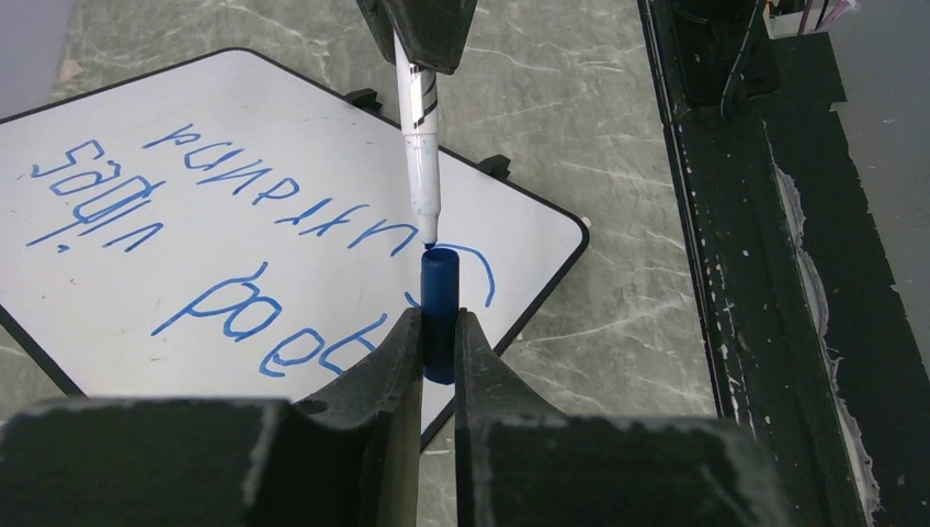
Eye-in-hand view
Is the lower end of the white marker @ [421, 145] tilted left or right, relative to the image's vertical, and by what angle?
right by 5 degrees
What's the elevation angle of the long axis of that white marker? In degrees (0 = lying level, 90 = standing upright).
35 degrees
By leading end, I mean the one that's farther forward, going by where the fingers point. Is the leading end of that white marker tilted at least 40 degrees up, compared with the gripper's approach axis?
yes
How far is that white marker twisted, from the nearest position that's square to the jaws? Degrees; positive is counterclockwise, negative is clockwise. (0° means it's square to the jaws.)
5
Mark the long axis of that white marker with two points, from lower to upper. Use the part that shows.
[431, 247] and [411, 33]
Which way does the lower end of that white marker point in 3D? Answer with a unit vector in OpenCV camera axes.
x=0.07, y=0.95, z=0.31
